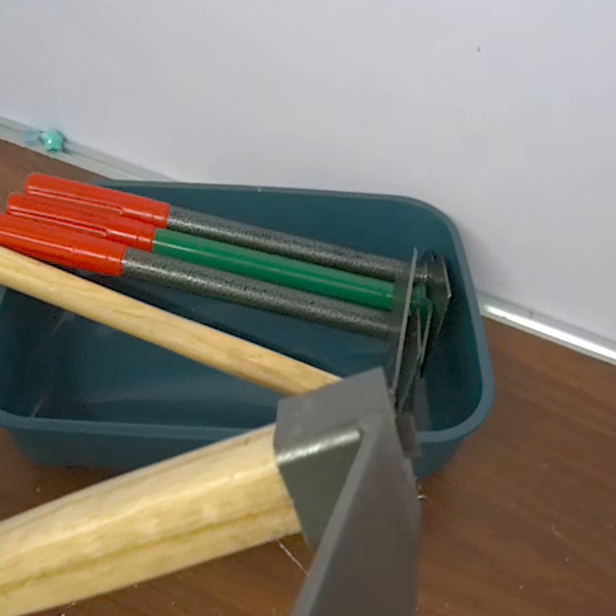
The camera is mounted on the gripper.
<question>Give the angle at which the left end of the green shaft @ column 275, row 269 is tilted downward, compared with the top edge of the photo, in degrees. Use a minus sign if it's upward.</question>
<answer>-13</answer>
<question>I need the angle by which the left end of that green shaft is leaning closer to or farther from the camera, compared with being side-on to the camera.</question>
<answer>Closer by 3°</answer>
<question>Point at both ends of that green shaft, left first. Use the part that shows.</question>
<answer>column 153, row 240 and column 395, row 297</answer>
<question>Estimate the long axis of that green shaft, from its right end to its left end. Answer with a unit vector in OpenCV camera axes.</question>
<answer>[-0.97, -0.21, -0.11]</answer>
